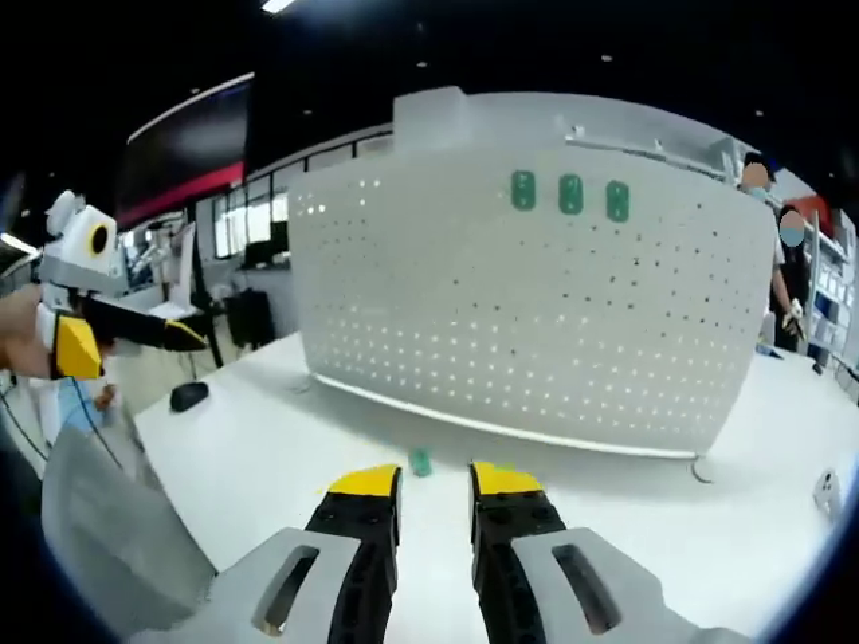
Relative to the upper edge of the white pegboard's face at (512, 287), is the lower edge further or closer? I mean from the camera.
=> Further.
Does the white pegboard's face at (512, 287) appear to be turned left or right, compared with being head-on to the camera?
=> Left.
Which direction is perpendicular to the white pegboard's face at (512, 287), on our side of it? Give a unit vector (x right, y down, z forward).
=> [-0.41, 0.31, -0.86]
